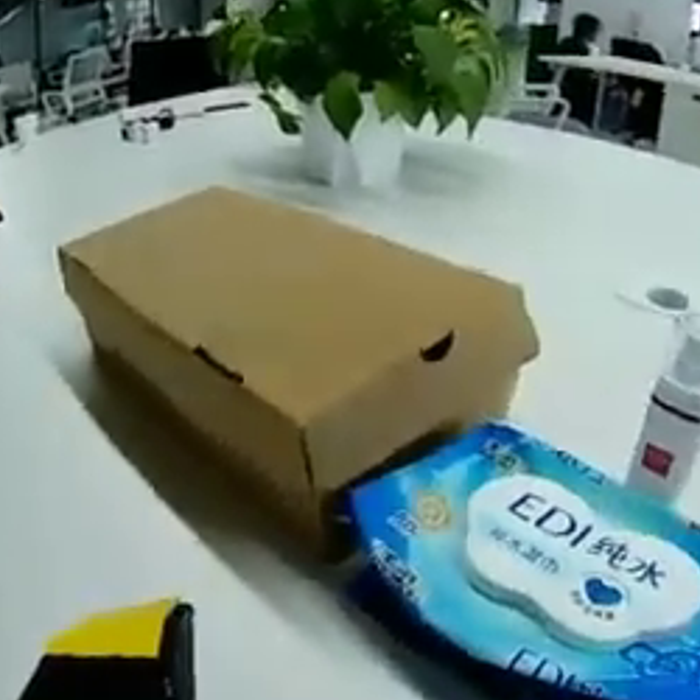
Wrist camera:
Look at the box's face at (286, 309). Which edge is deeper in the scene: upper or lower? the upper edge
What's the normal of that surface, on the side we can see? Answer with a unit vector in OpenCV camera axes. (-0.06, -0.83, -0.55)
